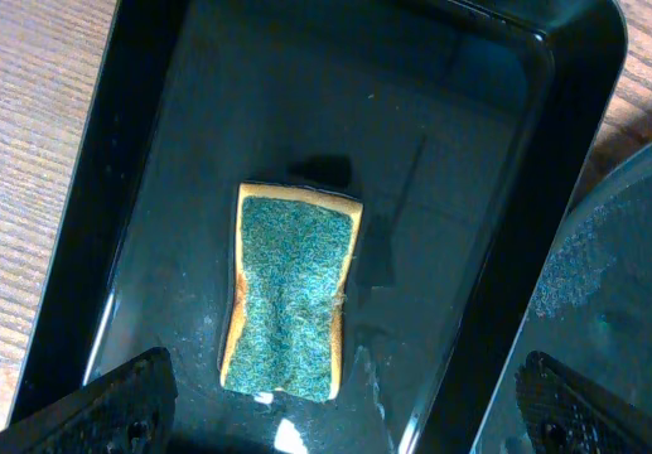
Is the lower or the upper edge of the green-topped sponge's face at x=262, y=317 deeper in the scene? the lower edge
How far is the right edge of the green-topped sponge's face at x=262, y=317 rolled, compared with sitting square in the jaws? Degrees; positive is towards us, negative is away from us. -5
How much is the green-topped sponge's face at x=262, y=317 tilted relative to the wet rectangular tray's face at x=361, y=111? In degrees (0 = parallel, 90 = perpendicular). 3 degrees
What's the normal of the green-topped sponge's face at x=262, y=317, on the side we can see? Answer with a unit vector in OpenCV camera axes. [0.04, 0.18, -0.98]
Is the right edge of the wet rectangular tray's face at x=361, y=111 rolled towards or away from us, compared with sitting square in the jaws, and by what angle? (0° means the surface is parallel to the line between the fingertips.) 4 degrees away from us
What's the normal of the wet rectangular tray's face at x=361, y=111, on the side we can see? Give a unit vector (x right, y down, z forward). [0.02, 0.13, -0.99]
